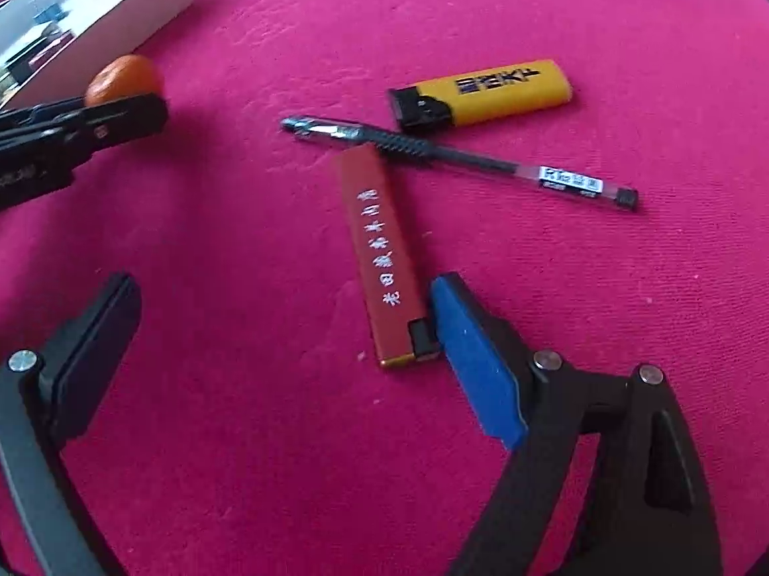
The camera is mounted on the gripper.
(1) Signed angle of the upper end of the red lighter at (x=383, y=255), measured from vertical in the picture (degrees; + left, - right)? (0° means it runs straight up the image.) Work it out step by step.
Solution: Ends: upper (x=353, y=147); lower (x=409, y=363)
Result: 14
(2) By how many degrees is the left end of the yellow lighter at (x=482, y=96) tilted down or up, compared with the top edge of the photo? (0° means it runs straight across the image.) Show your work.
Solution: Ends: left (x=393, y=115); right (x=569, y=78)
Result: Down by 12°
